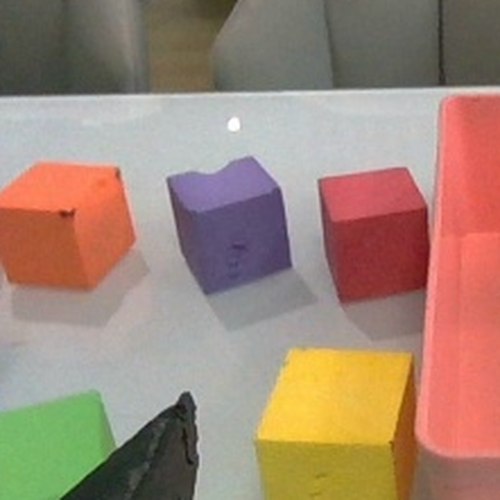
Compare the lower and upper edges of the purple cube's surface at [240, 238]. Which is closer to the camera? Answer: The upper edge.
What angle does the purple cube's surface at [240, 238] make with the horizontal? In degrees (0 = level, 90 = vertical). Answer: 88°.
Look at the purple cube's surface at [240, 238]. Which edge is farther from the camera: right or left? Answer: The right edge.
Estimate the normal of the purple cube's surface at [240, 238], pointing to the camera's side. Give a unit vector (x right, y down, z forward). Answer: (0.30, 0.50, -0.81)
